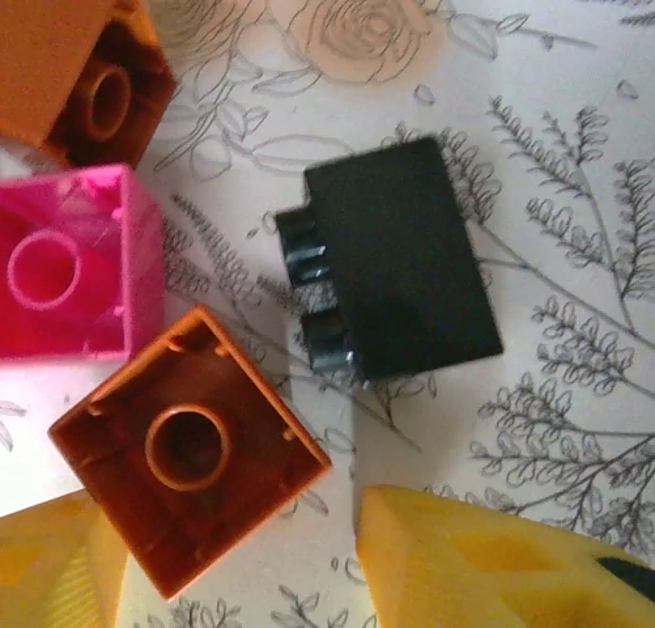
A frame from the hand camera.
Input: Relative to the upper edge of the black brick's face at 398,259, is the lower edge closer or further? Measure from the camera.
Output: closer
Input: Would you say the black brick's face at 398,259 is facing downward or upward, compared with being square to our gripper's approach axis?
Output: up
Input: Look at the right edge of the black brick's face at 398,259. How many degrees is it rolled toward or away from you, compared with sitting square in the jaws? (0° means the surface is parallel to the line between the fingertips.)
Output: 15 degrees toward
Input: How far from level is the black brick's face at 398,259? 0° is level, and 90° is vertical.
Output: 7 degrees
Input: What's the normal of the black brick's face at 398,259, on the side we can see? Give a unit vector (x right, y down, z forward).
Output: [-0.09, -0.13, -0.99]
